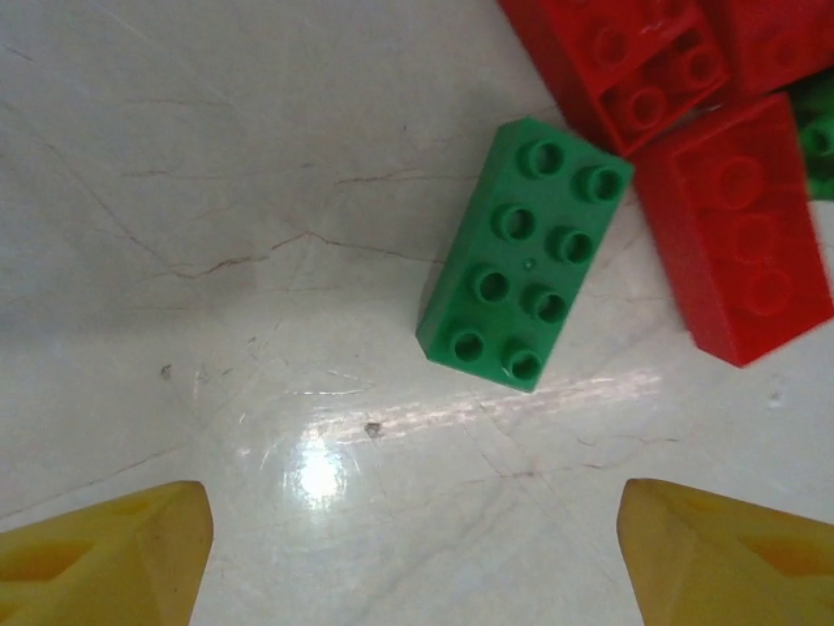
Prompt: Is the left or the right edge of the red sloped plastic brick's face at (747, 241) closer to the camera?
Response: left

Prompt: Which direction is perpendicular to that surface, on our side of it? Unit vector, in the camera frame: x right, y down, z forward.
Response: [0.14, 0.21, -0.97]

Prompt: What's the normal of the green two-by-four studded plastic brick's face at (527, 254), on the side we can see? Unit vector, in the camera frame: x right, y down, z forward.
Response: [0.14, 0.23, -0.96]

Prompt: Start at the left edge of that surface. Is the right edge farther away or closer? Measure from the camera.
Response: farther away

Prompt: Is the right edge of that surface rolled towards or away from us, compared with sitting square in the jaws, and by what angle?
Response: 7 degrees away

